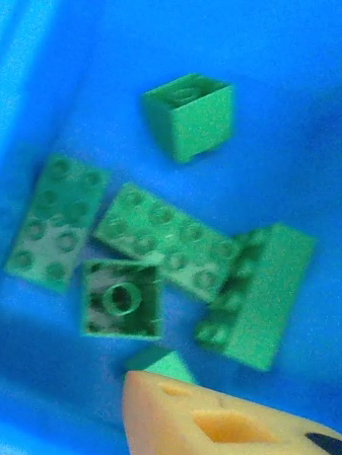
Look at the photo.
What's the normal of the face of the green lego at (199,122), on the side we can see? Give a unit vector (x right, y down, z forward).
x=0.50, y=0.51, z=-0.70
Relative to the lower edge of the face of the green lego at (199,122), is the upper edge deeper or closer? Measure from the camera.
closer
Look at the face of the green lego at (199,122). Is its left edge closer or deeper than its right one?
closer
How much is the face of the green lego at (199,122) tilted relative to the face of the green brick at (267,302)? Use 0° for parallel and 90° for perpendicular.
46°
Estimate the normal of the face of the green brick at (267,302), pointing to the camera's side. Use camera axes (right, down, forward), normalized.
x=0.27, y=-0.19, z=-0.94
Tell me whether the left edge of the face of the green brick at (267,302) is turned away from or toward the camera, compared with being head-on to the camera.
toward the camera
